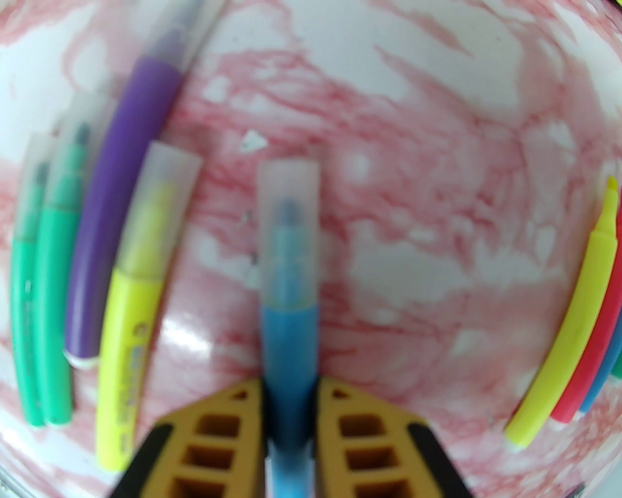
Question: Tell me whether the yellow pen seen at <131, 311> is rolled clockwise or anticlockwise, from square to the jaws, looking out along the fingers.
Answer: clockwise

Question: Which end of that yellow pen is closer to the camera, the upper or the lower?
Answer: upper

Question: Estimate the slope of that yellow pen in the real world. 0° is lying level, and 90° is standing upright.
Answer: 2 degrees

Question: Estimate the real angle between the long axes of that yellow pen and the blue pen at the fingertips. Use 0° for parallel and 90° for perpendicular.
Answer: 20 degrees

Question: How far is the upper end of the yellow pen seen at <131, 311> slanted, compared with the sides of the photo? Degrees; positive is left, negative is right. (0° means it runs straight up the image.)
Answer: -11

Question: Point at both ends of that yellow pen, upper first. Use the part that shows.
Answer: <177, 148> and <114, 471>

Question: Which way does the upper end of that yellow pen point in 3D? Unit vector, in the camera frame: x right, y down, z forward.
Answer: [0.35, -0.93, -0.09]

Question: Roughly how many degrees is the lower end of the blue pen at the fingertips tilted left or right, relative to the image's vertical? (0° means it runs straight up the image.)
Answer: 0 degrees

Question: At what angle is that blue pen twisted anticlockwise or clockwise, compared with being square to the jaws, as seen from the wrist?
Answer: 1 degree clockwise

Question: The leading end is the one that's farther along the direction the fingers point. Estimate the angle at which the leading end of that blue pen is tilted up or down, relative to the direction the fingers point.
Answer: 68 degrees up

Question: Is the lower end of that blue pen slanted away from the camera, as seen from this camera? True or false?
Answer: true

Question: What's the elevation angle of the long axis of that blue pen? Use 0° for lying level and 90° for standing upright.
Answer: 2 degrees

